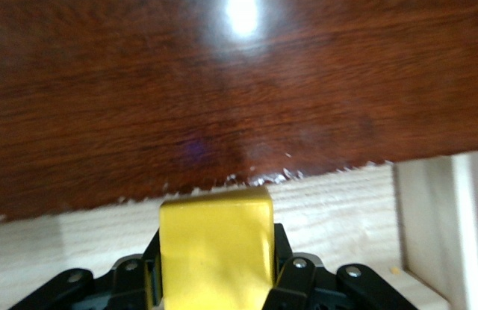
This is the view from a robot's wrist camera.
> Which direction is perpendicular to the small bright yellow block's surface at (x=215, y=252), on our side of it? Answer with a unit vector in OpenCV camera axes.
(0.00, 0.02, -1.00)
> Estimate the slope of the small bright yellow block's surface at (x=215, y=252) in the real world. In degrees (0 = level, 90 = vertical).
6°
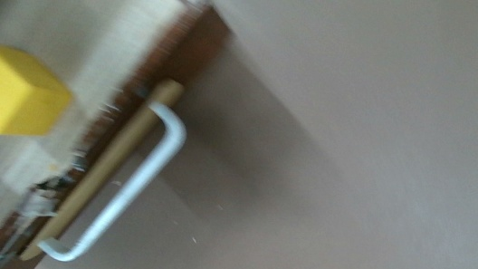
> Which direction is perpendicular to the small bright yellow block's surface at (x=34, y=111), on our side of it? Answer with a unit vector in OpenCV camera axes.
(0.73, 0.66, -0.19)
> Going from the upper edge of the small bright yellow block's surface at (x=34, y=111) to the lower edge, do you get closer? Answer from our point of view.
No
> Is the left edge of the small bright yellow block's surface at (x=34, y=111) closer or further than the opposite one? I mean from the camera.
Closer
